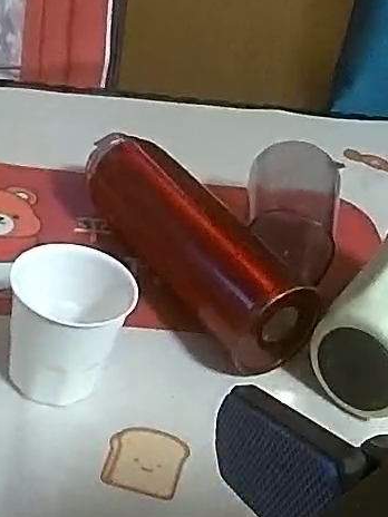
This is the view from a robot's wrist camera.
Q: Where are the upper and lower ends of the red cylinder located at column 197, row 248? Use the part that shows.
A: column 97, row 144 and column 293, row 354
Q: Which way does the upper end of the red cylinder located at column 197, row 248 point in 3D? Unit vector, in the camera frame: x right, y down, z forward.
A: (-0.54, -0.58, 0.61)
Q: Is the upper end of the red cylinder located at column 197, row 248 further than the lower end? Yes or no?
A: yes
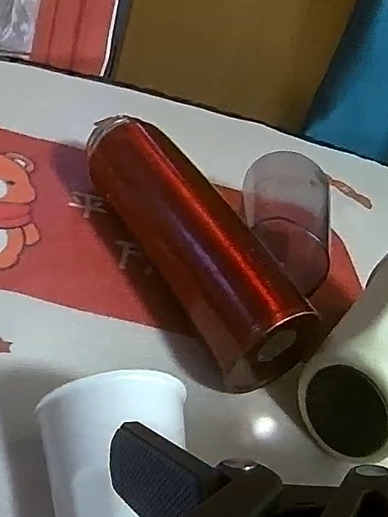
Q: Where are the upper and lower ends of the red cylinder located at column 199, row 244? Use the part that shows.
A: column 103, row 121 and column 286, row 373
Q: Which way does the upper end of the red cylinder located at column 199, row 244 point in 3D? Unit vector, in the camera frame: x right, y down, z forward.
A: (-0.50, -0.68, 0.55)
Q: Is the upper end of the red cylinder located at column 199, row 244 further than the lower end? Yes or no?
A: yes
